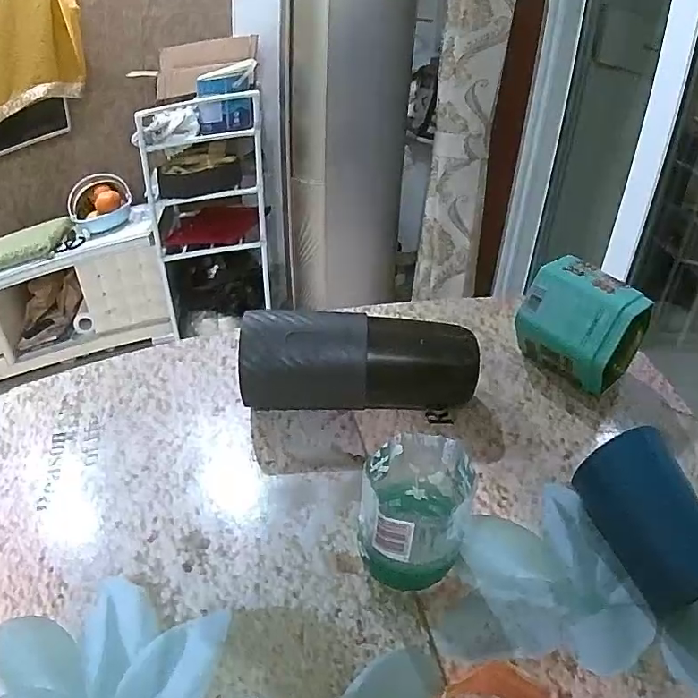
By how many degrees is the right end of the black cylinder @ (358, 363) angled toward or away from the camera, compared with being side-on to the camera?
away by 6°

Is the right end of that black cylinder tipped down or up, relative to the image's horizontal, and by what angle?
down by 2°

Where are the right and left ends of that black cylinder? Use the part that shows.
(479, 370) and (238, 363)

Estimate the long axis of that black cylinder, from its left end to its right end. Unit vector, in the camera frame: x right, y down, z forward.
x=1.00, y=0.03, z=0.07

